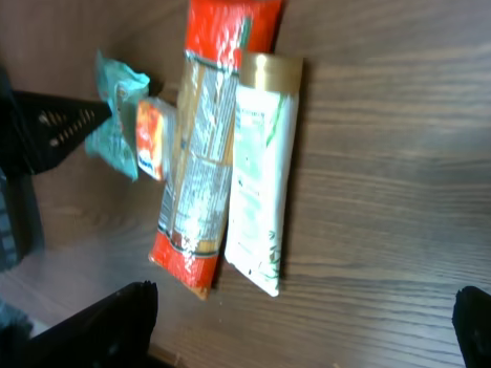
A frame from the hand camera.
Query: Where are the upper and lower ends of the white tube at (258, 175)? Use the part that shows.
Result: (268, 54) and (249, 295)
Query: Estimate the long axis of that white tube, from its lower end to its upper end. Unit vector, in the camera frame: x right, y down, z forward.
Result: x=0.05, y=-0.89, z=-0.45
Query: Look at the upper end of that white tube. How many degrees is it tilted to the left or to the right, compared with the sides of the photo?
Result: 4 deg to the right.
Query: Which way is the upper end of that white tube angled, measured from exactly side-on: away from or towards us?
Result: Towards us.
